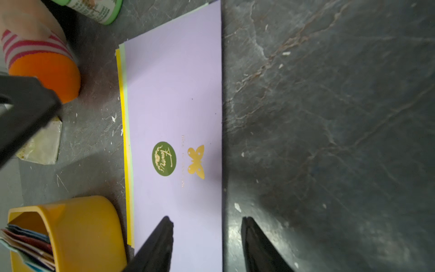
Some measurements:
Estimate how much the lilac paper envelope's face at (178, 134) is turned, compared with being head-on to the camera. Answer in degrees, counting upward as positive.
-3
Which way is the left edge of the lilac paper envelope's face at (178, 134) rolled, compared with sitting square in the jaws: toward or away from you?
Away from me.
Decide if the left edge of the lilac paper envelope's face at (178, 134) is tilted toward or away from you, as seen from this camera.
Away from me.
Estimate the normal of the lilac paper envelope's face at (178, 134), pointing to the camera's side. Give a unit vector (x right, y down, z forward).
[-0.46, 0.04, -0.89]
